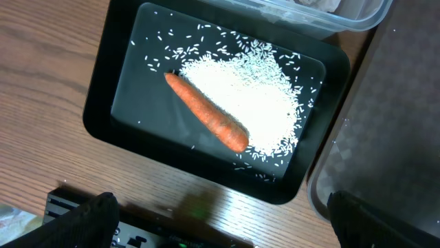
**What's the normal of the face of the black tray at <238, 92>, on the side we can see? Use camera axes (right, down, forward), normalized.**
(-0.11, 0.15, -0.98)

